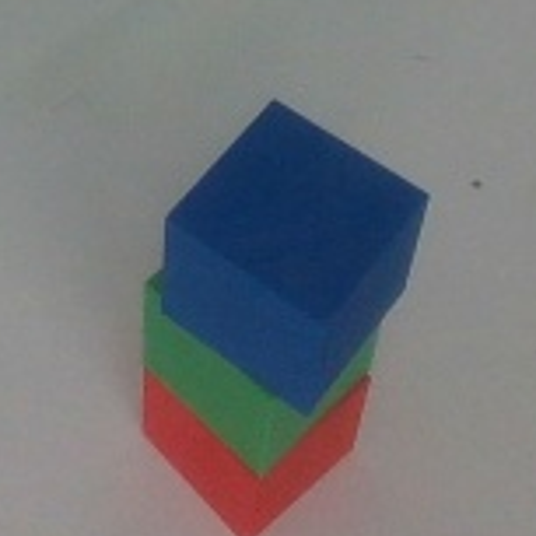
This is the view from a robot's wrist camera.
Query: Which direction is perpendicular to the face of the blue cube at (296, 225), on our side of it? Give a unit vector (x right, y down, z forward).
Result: x=0.00, y=-0.46, z=-0.89
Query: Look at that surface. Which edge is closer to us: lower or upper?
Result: Lower.
